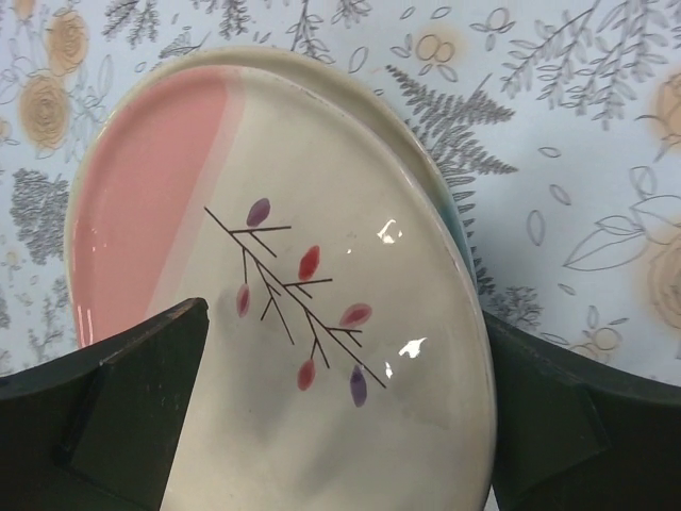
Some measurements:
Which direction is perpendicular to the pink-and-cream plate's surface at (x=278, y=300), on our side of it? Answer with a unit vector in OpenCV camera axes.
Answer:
x=-0.40, y=0.09, z=-0.91
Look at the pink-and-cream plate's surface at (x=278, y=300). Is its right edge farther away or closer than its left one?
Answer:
closer
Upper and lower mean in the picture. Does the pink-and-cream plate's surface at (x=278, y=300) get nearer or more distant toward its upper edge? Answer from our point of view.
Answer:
nearer
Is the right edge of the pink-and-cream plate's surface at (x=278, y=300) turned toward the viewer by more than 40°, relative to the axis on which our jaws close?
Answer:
no
